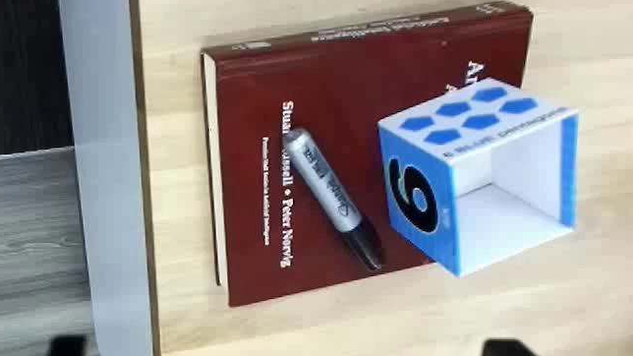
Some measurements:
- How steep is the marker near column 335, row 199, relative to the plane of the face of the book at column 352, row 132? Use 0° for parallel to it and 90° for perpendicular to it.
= 2 degrees
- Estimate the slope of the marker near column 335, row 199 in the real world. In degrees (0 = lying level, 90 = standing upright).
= 3 degrees
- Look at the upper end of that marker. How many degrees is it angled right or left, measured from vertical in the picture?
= 34 degrees left
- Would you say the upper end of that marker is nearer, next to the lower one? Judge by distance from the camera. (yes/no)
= yes
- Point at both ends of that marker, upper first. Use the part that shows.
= column 288, row 131 and column 382, row 268
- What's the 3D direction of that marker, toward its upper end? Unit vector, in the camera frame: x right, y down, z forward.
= (-0.46, -0.68, -0.56)
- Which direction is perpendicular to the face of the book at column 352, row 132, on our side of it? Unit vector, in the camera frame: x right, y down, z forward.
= (0.41, 0.35, -0.84)
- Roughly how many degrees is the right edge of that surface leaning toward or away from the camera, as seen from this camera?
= 28 degrees away
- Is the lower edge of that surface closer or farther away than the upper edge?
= farther away
